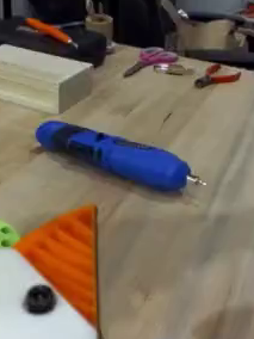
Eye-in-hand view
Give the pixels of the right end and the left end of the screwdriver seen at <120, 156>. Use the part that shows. <205, 184> and <37, 129>
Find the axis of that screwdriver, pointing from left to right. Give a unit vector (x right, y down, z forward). x=0.88, y=0.30, z=-0.38
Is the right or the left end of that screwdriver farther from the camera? Left
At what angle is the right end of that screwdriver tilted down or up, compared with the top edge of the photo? Down by 18 degrees
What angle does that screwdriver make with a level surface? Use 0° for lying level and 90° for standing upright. 2 degrees
